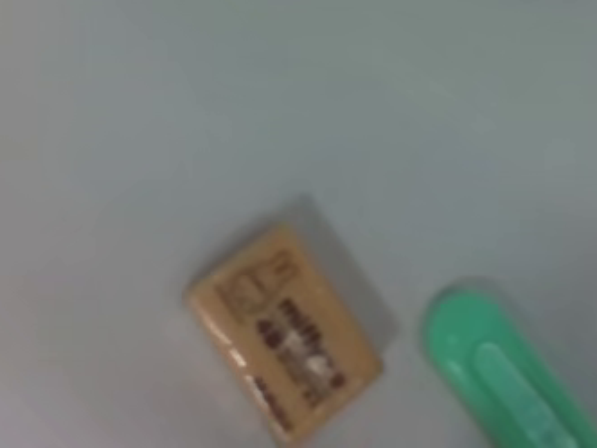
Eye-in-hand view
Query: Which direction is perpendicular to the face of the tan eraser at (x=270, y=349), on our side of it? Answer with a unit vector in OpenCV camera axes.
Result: [0.10, -0.08, -0.99]
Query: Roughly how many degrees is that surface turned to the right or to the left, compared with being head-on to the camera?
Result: right by 4°
